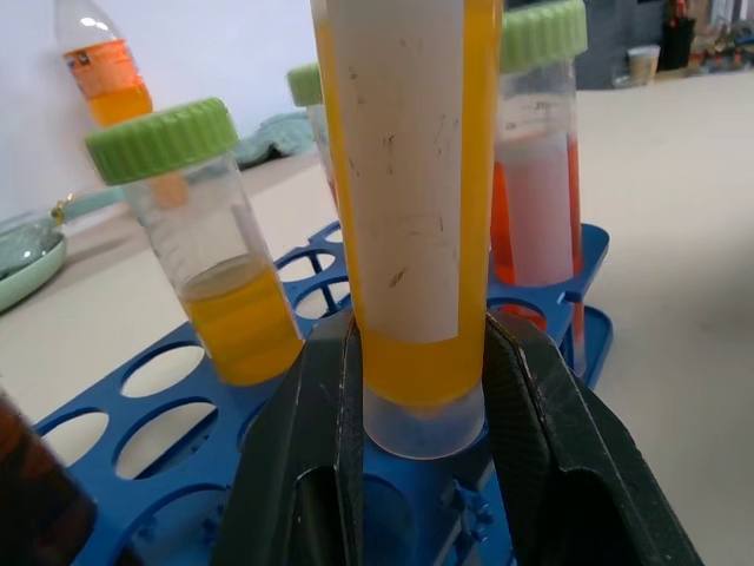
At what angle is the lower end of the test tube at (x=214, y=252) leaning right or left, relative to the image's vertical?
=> right by 25 degrees
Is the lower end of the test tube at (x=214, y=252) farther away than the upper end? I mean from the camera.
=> yes
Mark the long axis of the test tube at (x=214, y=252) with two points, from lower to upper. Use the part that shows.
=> (x=273, y=376) and (x=149, y=114)
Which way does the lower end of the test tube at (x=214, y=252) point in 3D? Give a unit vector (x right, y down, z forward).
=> [0.24, 0.83, 0.50]
